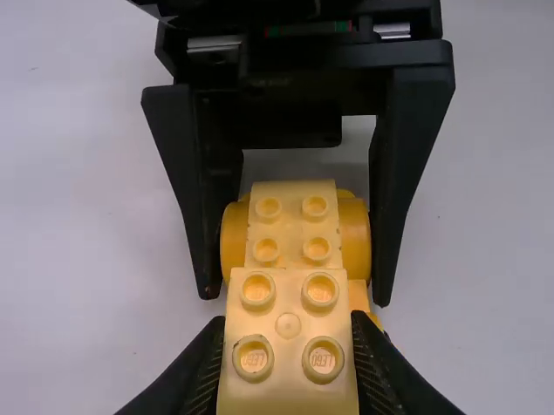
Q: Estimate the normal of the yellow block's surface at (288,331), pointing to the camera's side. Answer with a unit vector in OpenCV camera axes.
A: (-0.05, -0.63, -0.78)
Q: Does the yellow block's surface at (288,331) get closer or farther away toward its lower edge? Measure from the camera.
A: Closer
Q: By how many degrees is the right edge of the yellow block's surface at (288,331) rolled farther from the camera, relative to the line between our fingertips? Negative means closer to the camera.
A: -2
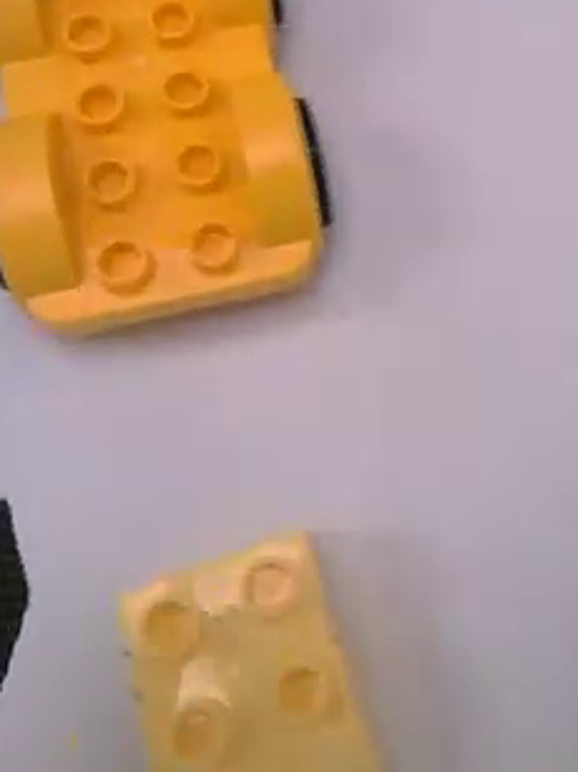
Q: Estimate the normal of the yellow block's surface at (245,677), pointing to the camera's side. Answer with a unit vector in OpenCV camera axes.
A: (0.04, -0.25, -0.97)
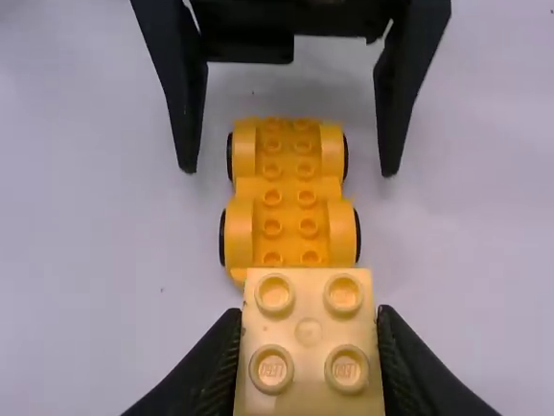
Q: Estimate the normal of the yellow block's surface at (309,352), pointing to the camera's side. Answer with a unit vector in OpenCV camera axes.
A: (-0.06, -0.47, -0.88)
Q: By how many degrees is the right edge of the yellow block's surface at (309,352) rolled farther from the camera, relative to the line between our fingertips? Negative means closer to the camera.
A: 1
